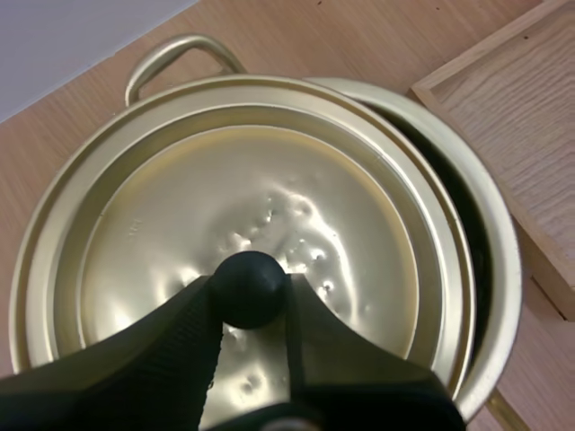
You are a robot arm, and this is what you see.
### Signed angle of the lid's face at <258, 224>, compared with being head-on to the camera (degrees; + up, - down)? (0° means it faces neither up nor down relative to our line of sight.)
6

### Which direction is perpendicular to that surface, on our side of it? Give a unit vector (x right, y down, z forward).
x=-0.03, y=-0.12, z=-0.99

